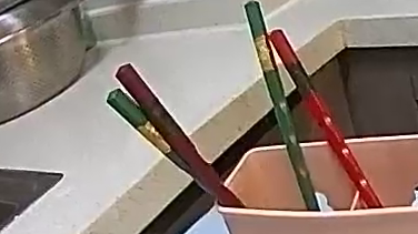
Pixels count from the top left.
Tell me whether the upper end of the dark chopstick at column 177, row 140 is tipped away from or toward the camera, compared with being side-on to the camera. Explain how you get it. Ends: upper column 121, row 66; lower column 236, row 213
Axis, lower to upper (right, down, forward): [-0.59, -0.76, -0.29]
Result: toward
